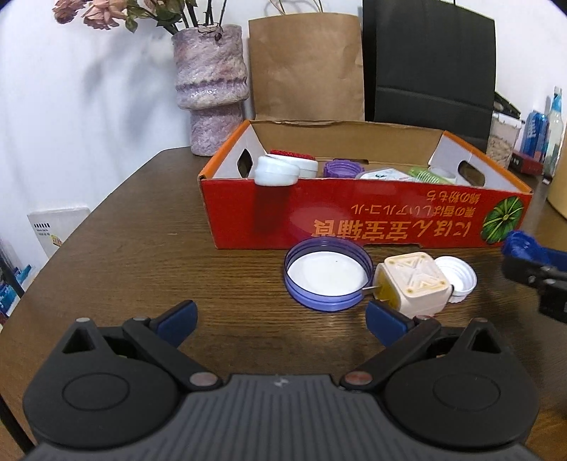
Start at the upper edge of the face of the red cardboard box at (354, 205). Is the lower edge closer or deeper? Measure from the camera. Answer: Deeper.
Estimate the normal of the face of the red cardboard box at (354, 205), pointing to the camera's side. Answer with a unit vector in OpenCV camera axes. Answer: x=-0.03, y=0.62, z=-0.78
